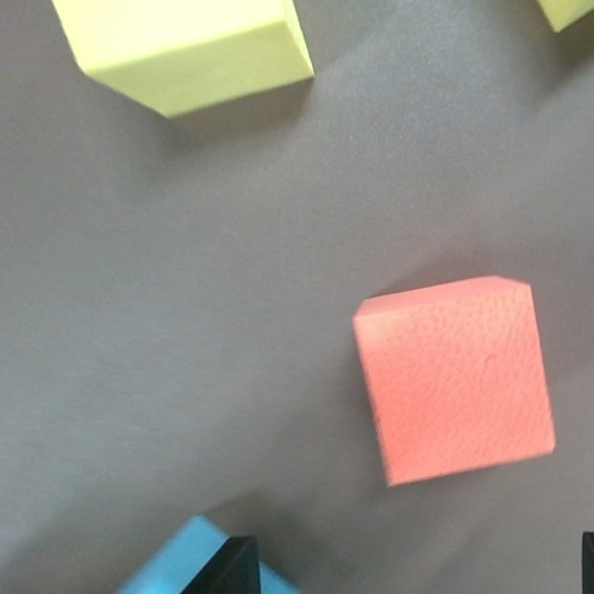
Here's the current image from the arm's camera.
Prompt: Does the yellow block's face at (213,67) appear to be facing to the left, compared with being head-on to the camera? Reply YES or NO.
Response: NO

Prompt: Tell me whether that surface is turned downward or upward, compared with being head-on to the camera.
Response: down

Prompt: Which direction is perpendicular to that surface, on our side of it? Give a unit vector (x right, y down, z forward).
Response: [0.29, 0.96, 0.02]

